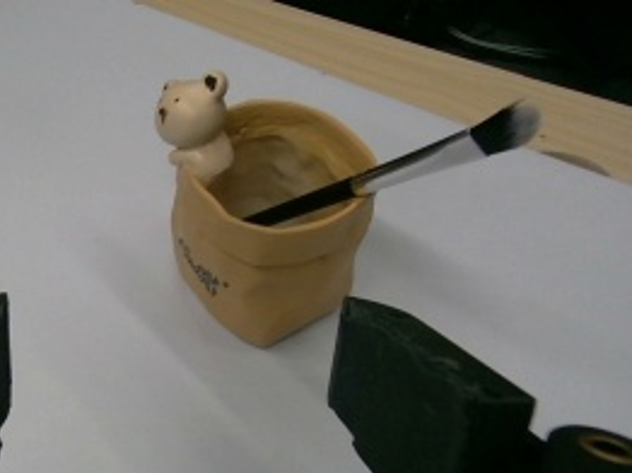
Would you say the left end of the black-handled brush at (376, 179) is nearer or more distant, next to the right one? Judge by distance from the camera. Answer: More distant
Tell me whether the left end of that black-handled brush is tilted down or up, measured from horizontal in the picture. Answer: Down
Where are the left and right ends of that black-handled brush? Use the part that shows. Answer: (247, 225) and (541, 120)
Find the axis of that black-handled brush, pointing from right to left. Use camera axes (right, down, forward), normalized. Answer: (-0.68, 0.19, 0.70)
